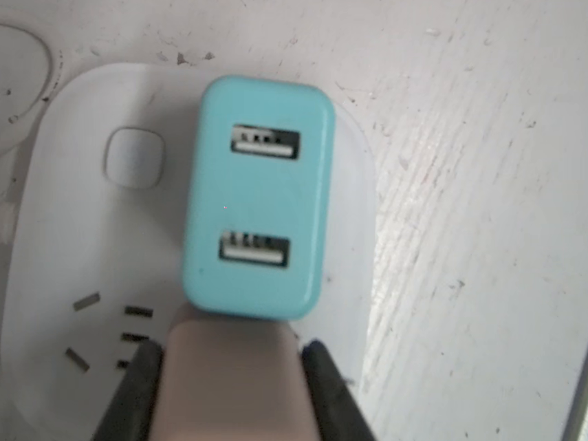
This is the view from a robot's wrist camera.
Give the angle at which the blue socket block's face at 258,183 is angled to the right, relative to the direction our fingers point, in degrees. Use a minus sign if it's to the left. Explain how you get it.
Normal (right, down, forward): x=0.15, y=0.14, z=-0.98
Fingers: x=-0.12, y=-0.65, z=0.75
Result: 1
